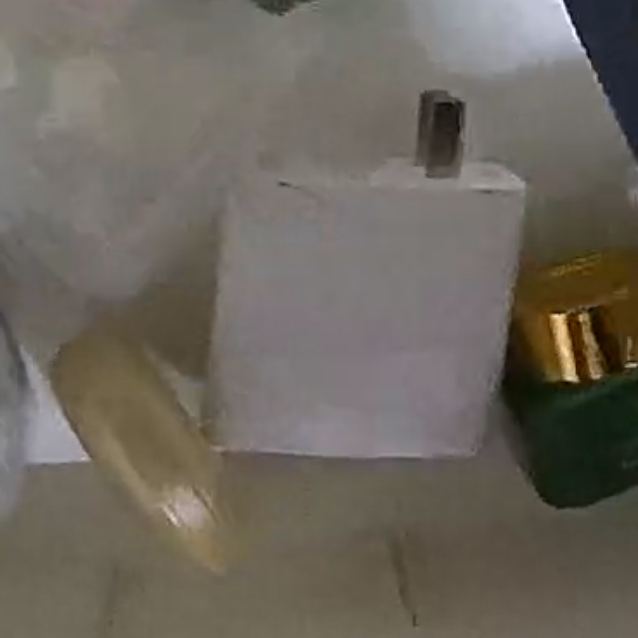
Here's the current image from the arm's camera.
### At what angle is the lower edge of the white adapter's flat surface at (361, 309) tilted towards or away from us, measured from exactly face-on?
19° away from us.

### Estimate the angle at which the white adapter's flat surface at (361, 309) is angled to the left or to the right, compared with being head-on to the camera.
7° to the right.

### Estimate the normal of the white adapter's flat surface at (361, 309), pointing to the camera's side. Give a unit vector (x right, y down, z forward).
[0.08, 0.33, -0.94]

